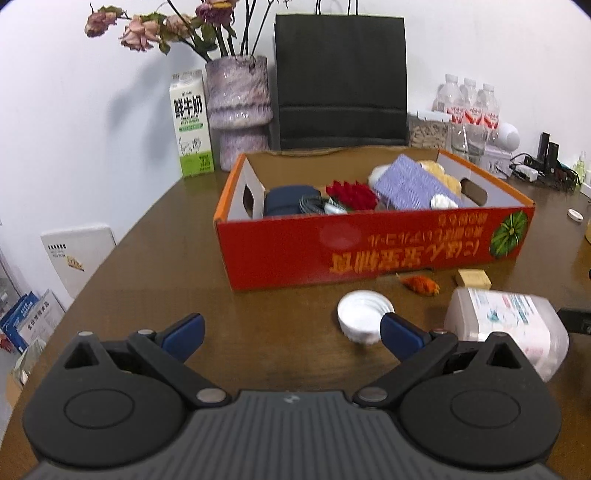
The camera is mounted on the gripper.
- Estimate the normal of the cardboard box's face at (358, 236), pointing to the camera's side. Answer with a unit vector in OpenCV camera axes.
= (0.08, 0.56, -0.83)
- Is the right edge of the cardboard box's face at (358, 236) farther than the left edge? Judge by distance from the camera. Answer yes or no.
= yes
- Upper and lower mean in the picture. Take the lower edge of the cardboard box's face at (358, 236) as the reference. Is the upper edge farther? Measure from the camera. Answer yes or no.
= no
